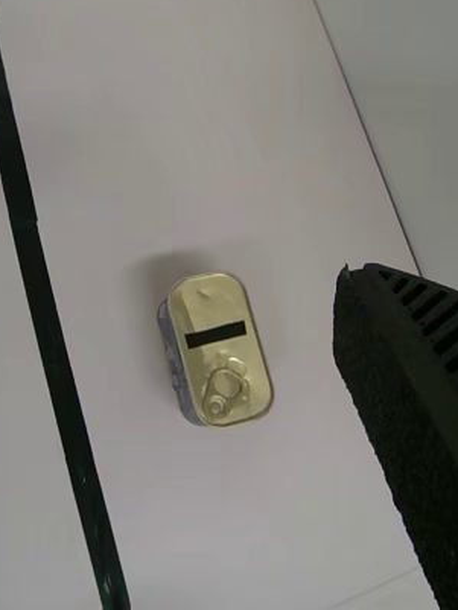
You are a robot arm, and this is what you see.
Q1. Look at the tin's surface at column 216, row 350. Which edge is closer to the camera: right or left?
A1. The left edge

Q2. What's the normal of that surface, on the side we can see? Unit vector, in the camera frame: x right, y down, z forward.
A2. (0.30, -0.20, -0.93)

